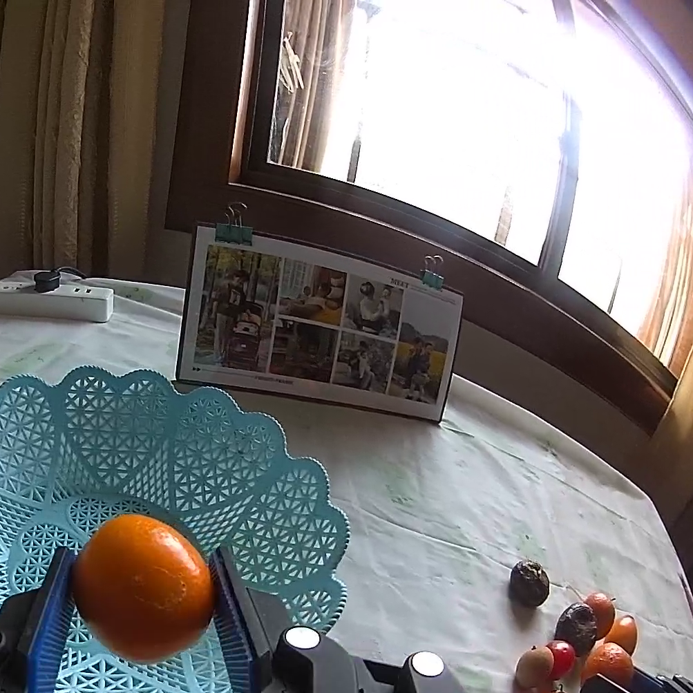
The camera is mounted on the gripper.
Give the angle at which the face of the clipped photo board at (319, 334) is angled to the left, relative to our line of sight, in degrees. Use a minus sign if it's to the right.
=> -21
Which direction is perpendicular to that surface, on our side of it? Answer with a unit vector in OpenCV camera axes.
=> [0.42, 0.12, -0.90]
